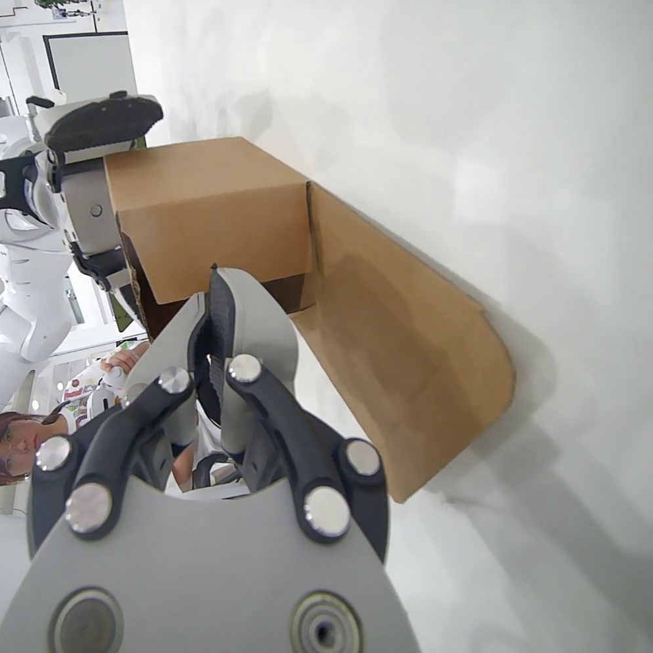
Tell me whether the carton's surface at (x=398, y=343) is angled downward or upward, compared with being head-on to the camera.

down

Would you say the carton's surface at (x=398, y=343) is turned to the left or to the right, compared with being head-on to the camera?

left

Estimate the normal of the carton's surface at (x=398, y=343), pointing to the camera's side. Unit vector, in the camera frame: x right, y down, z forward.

(-0.83, 0.25, -0.50)

